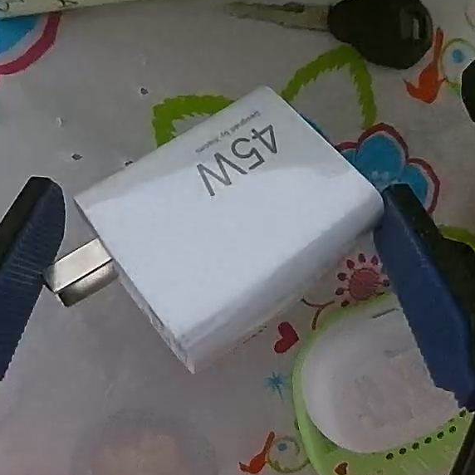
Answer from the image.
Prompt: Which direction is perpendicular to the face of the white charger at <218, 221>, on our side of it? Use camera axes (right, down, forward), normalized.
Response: [0.12, -0.10, -0.99]

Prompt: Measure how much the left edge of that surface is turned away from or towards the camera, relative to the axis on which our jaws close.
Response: 4° towards

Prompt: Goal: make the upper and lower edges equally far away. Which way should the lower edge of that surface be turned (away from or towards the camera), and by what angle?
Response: turn it 8° away from the camera

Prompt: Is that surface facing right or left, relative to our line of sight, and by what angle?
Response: 5° right

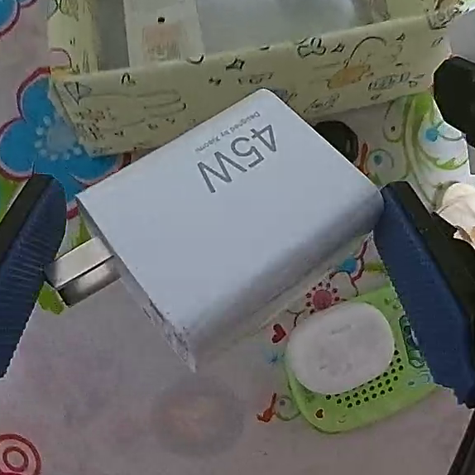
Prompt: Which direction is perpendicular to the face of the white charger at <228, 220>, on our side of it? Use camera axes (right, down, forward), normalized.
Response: [0.09, -0.25, -0.96]

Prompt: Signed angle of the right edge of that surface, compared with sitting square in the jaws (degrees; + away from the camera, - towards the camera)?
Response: 2

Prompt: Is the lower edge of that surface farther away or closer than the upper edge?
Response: closer

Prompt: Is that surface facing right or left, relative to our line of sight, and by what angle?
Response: 4° right

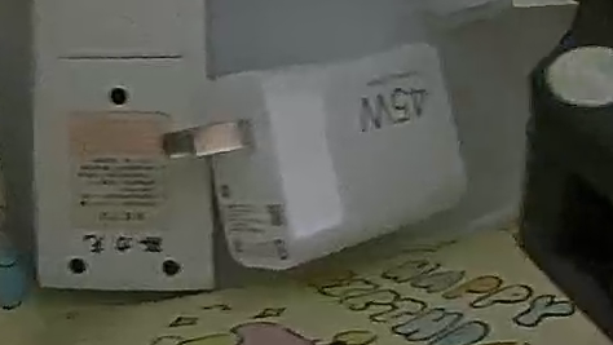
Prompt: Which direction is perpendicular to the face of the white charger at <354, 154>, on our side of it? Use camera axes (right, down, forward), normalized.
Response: [0.54, 0.01, -0.84]

